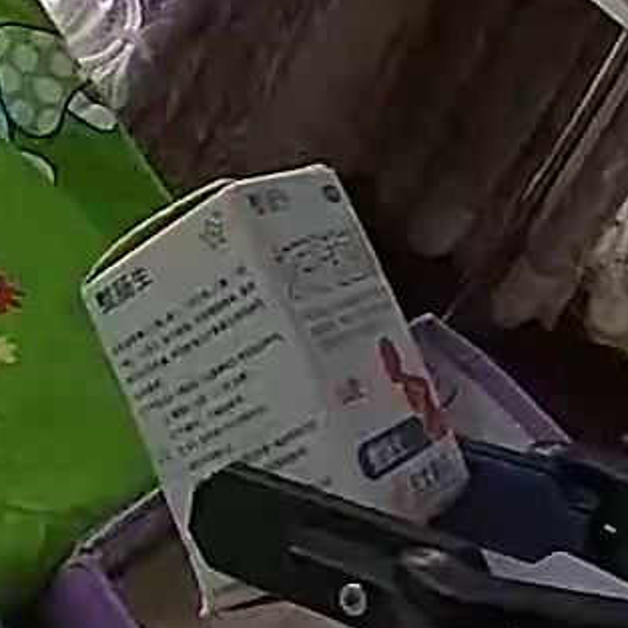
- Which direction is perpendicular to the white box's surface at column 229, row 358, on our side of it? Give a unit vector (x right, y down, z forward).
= x=-0.40, y=0.16, z=-0.90
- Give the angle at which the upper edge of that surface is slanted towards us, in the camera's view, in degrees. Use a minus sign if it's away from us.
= 12
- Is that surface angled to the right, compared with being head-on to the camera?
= no
